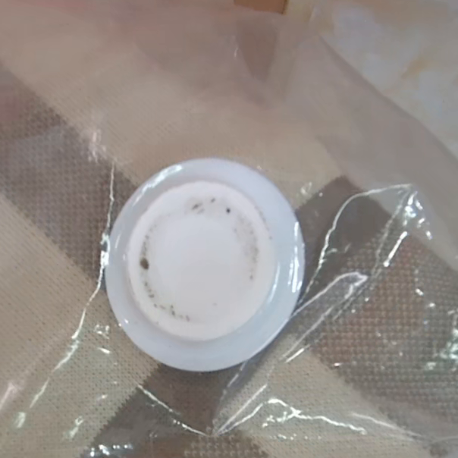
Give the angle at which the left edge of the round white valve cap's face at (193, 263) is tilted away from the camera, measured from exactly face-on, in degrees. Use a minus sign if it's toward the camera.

3

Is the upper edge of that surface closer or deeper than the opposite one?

deeper

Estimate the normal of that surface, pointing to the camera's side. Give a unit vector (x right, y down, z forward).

[0.01, -0.30, -0.95]

